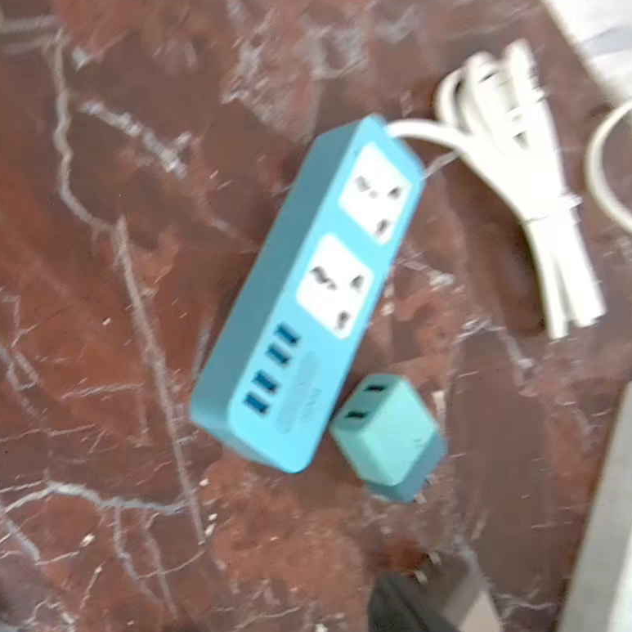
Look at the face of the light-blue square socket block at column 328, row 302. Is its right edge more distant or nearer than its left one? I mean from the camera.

more distant

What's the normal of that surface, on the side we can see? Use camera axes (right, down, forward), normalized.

(0.68, -0.02, -0.73)

